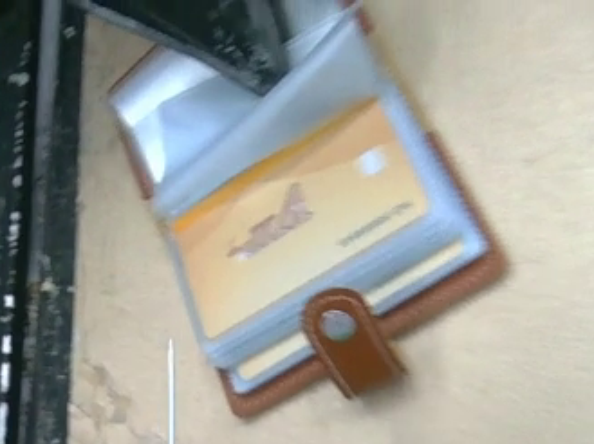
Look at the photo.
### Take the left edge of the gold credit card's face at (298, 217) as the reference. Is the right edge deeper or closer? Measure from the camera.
Closer.

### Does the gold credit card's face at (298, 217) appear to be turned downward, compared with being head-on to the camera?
No.

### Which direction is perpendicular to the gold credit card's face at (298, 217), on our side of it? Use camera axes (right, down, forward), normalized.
[-0.42, -0.39, -0.82]

